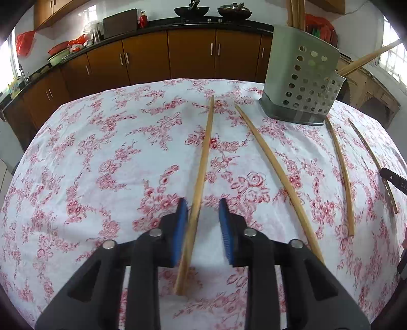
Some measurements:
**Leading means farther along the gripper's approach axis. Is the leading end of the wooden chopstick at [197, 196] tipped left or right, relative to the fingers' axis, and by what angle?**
right by 10 deg

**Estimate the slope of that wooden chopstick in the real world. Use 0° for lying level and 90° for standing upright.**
0 deg

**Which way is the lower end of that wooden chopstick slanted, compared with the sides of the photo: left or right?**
left

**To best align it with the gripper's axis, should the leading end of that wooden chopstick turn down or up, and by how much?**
turn it down by 37 deg

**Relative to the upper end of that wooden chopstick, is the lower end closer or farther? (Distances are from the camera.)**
closer

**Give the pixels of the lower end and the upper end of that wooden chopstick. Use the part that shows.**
[180, 295] and [214, 96]

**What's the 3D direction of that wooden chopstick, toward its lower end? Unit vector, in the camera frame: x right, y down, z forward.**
x=-0.13, y=0.78, z=-0.61

